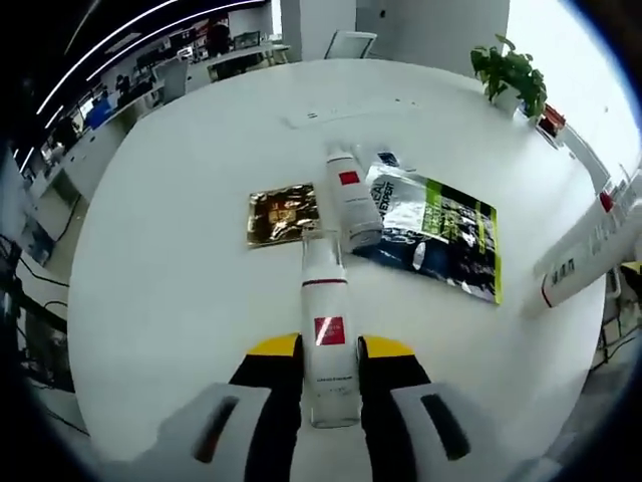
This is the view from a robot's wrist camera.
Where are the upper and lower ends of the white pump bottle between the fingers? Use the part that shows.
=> (x=318, y=230) and (x=337, y=426)
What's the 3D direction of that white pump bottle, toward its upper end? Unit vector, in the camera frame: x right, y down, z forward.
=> x=-0.08, y=-0.82, z=0.57
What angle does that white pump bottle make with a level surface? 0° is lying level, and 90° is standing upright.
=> 2 degrees.
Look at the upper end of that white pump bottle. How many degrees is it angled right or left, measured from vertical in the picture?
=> Left by 6 degrees.
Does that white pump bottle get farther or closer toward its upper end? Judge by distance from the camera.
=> Farther.
